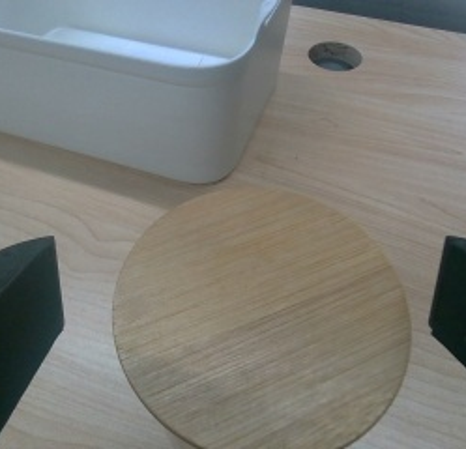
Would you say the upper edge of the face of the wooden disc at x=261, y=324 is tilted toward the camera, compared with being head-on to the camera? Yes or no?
no
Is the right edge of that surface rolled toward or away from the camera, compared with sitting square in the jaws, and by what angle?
2° toward
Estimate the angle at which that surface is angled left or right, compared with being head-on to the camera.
5° right
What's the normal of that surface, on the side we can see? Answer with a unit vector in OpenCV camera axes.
x=0.02, y=-0.58, z=-0.81
